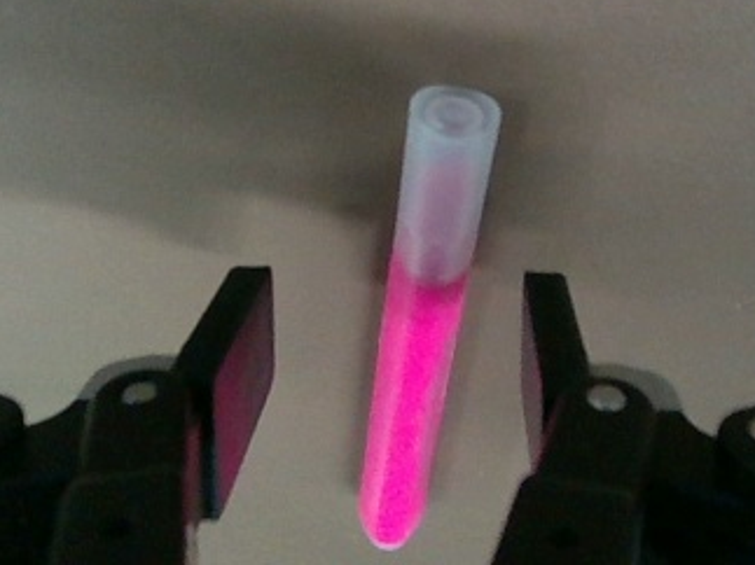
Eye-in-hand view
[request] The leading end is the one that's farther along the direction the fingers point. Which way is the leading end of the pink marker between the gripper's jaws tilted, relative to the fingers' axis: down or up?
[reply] Down
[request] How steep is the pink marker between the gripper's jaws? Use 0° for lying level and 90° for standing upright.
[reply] 2°
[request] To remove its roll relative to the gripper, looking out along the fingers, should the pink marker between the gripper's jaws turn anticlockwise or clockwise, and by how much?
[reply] Turn it 9° anticlockwise
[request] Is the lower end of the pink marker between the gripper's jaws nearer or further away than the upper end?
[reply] Further away
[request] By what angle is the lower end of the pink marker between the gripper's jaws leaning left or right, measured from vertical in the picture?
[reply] 9° left
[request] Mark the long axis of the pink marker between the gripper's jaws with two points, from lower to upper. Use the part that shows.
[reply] (386, 549) and (459, 88)
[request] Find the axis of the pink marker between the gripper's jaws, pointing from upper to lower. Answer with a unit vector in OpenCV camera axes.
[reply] (-0.07, 0.66, 0.74)
